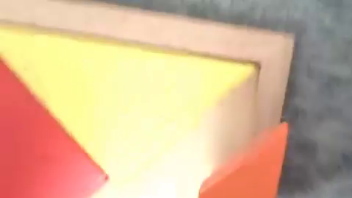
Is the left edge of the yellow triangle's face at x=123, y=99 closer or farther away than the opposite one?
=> Farther away.
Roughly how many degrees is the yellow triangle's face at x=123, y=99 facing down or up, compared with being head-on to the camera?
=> 12 degrees down.
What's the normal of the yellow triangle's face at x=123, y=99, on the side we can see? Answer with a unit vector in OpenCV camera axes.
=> [-0.27, 0.18, -0.94]
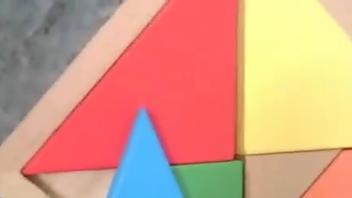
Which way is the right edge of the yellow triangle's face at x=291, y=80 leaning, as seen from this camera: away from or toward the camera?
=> Away.
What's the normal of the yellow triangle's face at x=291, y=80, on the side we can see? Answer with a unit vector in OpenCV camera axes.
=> [0.27, -0.11, -0.96]
